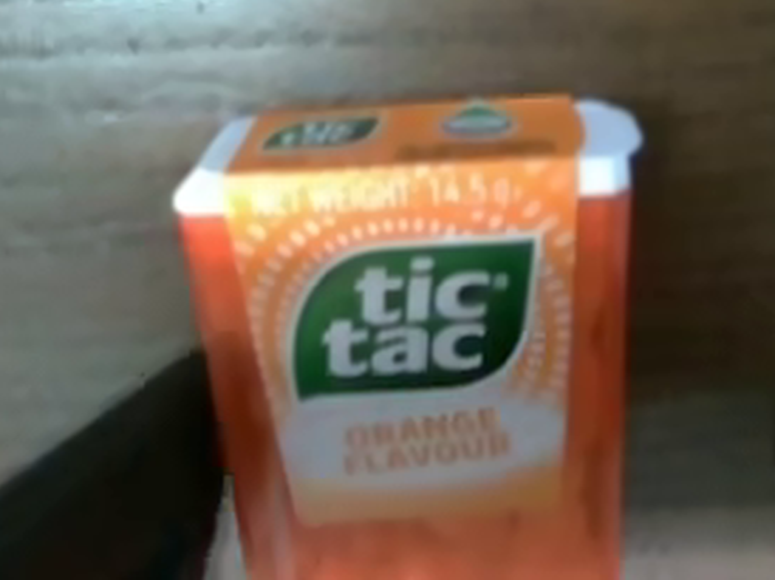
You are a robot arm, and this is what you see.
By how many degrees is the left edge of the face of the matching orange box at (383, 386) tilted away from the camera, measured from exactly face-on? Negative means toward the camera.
6
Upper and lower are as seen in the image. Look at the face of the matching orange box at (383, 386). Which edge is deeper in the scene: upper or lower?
The lower edge
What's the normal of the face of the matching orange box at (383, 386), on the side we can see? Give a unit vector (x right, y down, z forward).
(-0.09, 0.47, -0.88)
